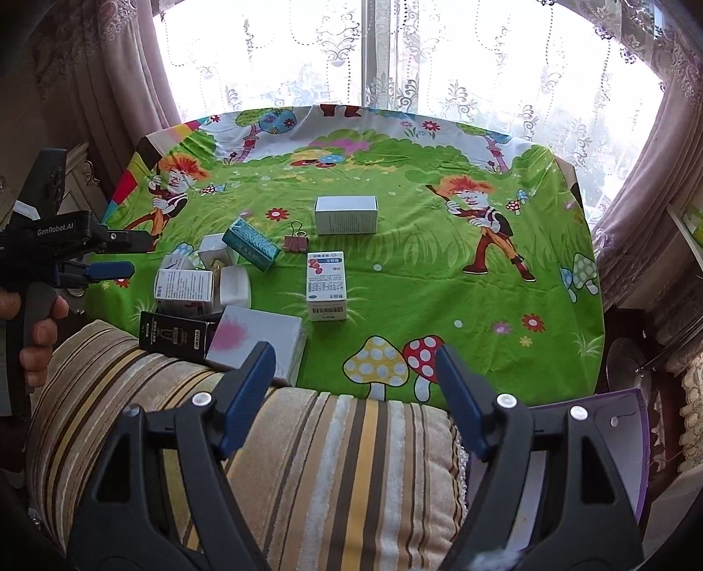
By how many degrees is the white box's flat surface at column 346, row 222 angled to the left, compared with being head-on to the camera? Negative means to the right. 0
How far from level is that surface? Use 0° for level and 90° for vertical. 87 degrees.
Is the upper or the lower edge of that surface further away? The lower edge.
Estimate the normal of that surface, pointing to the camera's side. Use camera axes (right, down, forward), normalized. (0.01, 0.77, -0.64)
